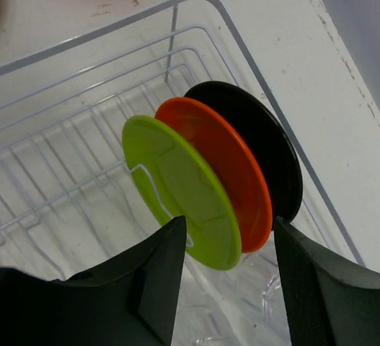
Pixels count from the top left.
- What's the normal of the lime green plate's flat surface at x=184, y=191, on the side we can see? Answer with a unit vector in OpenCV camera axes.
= [-0.74, 0.48, -0.47]
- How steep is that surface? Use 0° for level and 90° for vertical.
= 73°
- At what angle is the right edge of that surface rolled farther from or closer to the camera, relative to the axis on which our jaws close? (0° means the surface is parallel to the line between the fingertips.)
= 42° closer
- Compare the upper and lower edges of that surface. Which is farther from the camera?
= lower
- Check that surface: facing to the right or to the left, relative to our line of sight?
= left
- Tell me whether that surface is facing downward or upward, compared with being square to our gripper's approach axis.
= up
